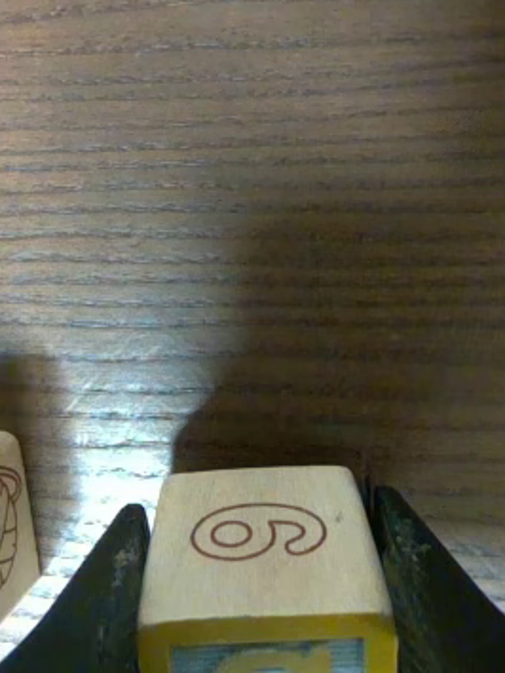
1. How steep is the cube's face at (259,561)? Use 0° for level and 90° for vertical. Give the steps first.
Normal (right, down, forward): x=-0.04, y=-0.93, z=-0.36
Up: x=-0.12, y=0.13, z=-0.98
Result: 76°
